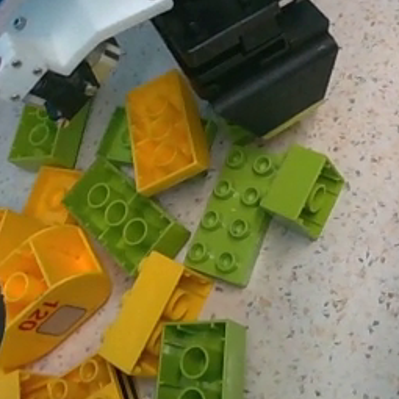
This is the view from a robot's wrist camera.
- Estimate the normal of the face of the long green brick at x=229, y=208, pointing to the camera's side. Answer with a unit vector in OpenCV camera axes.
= x=-0.42, y=-0.32, z=-0.85
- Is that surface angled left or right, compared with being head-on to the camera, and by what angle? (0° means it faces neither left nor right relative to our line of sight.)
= Left by 23 degrees
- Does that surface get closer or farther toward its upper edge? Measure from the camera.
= Farther
